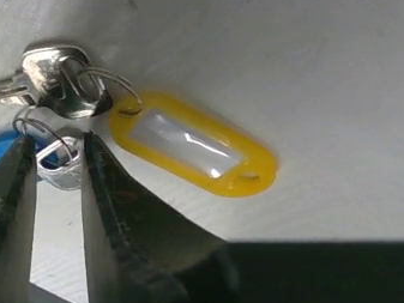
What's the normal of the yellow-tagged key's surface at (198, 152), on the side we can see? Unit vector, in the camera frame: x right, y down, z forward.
x=-0.05, y=0.75, z=-0.66
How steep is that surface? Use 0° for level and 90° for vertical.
6 degrees
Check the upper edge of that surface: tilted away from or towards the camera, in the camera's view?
towards
